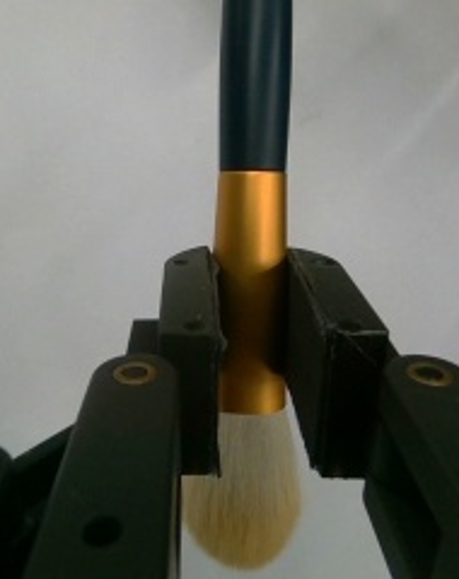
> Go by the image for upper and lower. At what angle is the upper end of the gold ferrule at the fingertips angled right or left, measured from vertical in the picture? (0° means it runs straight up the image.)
1° left
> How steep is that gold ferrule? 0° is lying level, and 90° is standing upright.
23°
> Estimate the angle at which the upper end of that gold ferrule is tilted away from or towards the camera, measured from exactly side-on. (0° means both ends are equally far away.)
12° towards
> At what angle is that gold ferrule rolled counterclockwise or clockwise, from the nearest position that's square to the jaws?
3° counterclockwise
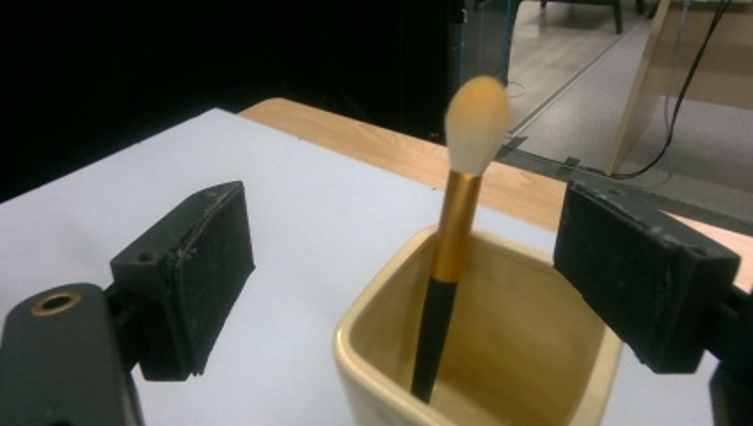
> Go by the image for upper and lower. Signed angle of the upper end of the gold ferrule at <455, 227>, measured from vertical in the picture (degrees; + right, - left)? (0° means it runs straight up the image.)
10
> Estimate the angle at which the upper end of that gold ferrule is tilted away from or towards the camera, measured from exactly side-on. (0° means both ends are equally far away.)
16° towards
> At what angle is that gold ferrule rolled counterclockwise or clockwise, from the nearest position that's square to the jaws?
6° clockwise
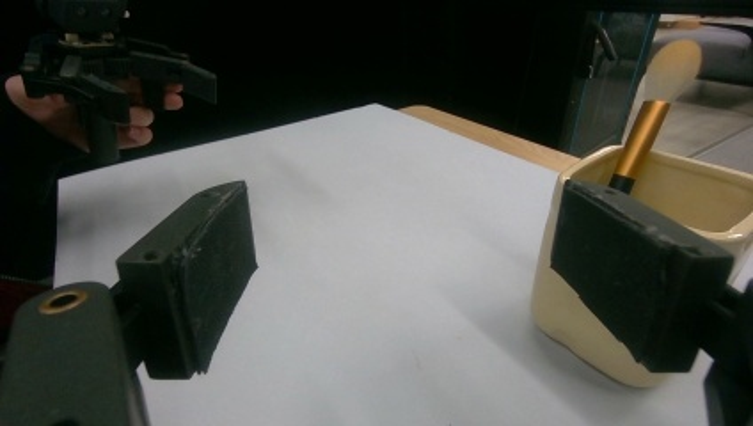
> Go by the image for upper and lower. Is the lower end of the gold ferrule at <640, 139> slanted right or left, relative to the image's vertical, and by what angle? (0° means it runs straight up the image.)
25° left
